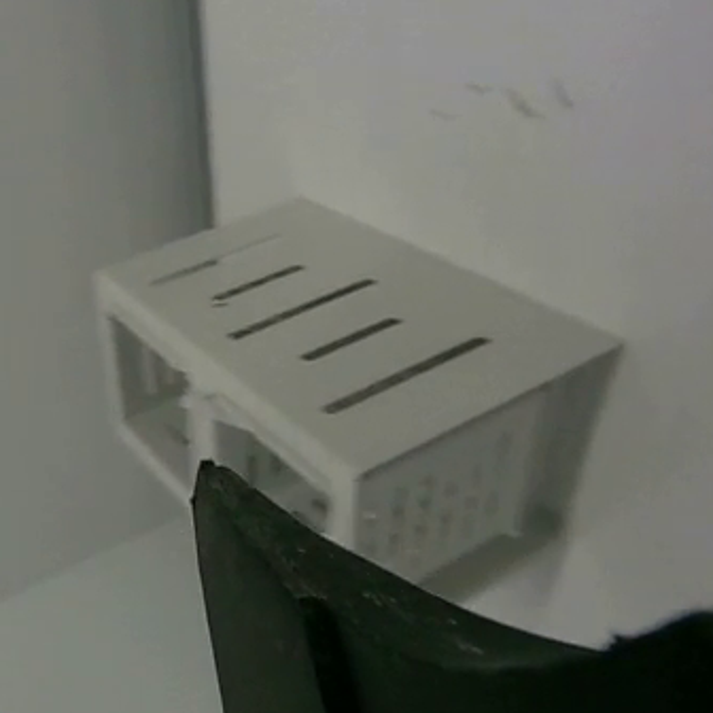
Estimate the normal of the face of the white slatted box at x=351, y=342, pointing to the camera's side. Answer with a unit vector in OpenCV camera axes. x=0.08, y=-0.81, z=-0.57
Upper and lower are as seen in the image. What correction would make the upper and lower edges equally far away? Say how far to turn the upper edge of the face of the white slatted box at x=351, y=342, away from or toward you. Turn it 56 deg toward me.
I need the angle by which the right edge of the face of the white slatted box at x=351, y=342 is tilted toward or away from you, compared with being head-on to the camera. 7 deg away.
